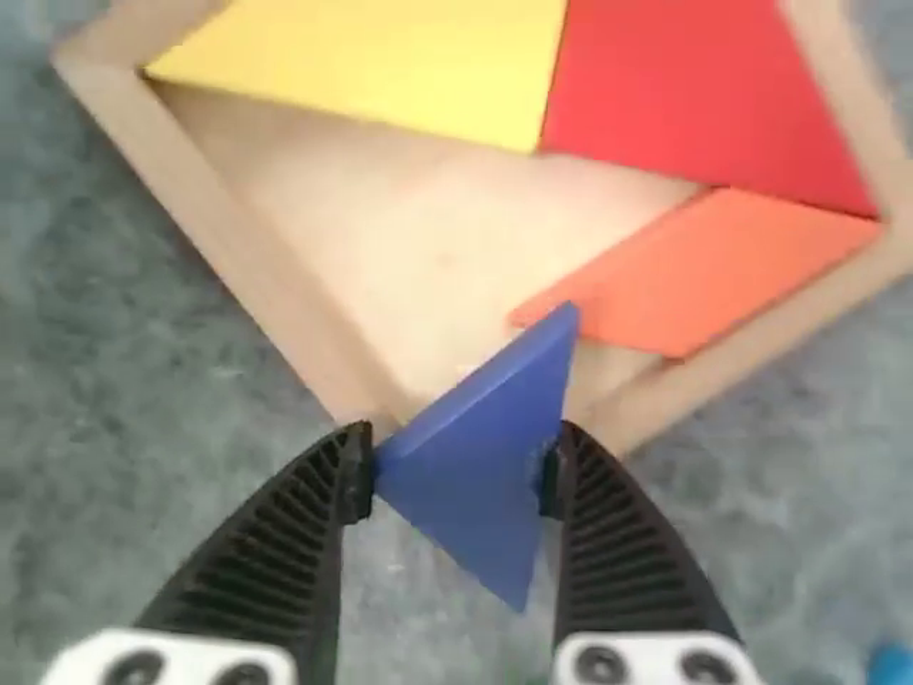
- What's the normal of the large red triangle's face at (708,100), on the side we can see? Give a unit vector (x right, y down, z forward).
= x=0.07, y=0.24, z=-0.97
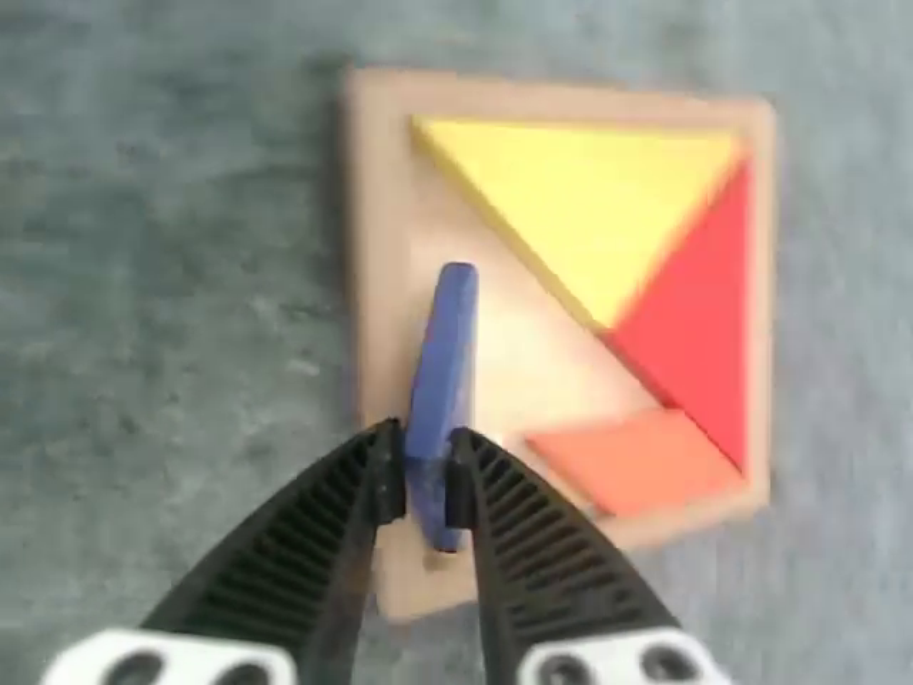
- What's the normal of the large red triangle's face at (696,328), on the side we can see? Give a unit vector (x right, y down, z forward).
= x=0.43, y=0.10, z=-0.90
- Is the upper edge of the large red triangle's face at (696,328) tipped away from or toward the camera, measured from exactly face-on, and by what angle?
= 7 degrees toward the camera
